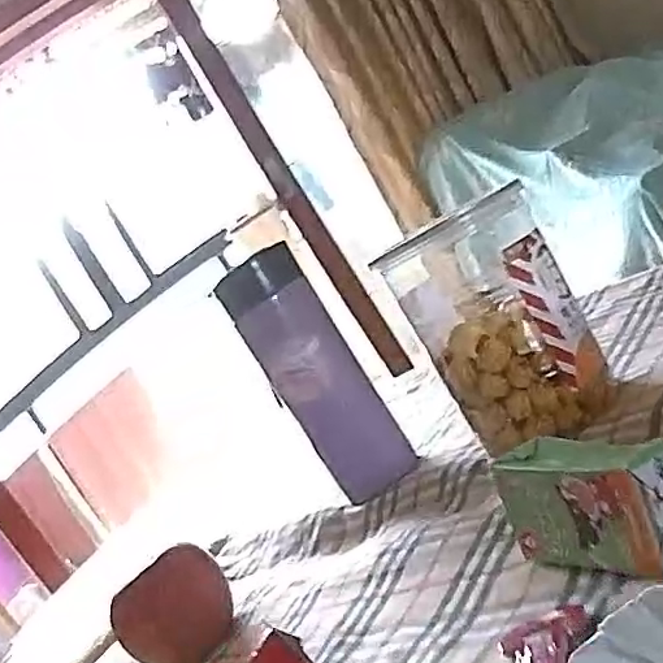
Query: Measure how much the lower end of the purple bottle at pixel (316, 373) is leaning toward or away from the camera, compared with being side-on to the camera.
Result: 4 deg away from the camera
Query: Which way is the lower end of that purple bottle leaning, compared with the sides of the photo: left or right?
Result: Right
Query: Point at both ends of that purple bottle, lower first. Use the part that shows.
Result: (389, 486) and (246, 260)
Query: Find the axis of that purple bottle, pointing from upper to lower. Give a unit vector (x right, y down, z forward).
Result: (0.54, 0.84, 0.03)
